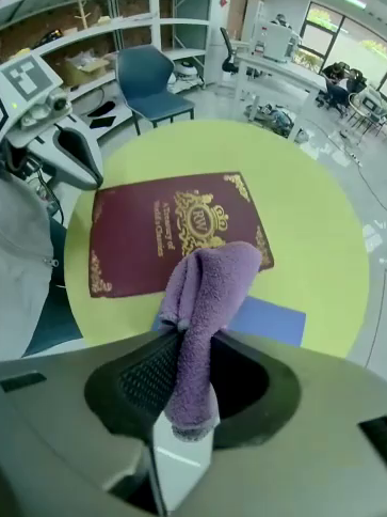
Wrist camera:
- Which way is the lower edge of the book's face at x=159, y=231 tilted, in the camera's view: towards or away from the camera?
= towards the camera
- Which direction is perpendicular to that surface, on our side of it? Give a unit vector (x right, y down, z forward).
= [0.03, -0.27, -0.96]
